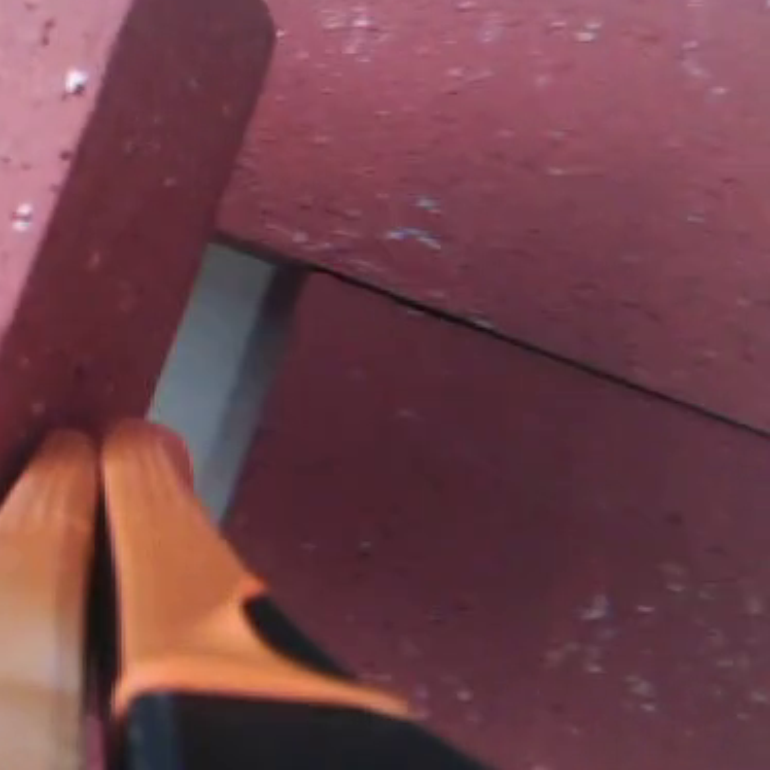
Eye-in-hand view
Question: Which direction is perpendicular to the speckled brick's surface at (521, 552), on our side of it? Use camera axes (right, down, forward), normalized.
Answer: x=-0.01, y=0.00, z=-1.00

